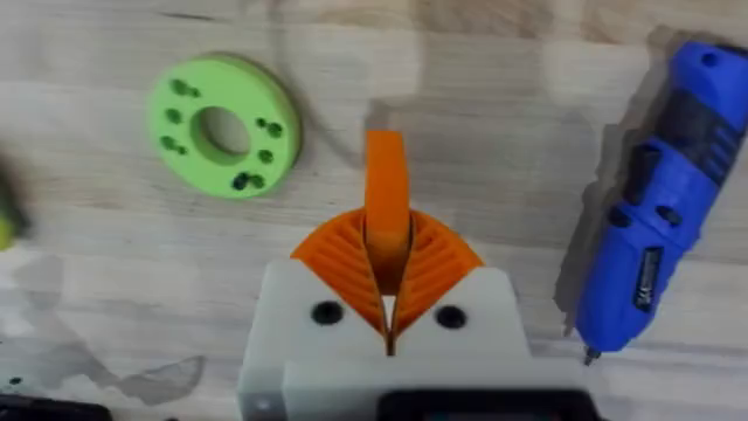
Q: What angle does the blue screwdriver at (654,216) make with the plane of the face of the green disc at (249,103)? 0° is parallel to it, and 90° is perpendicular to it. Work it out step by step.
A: Ends: lower (588,365); upper (731,45)
Axis, upper to lower (right, down, forward): x=-0.09, y=0.88, z=0.47
Other normal: x=-0.08, y=0.51, z=-0.85
Result: 3°
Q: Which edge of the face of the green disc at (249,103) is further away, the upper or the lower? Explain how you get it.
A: Normal (right, down, forward): x=-0.08, y=0.51, z=-0.85
Result: the lower edge
